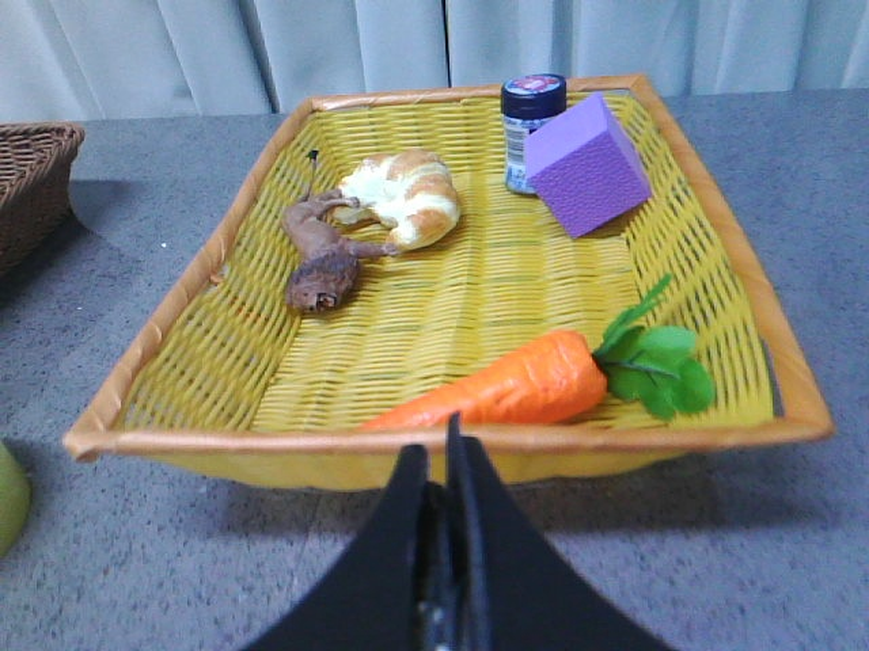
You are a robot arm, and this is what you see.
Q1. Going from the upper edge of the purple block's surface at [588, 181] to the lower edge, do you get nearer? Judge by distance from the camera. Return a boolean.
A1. False

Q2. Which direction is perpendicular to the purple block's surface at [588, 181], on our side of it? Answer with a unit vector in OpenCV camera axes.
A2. (-0.06, 0.67, -0.74)

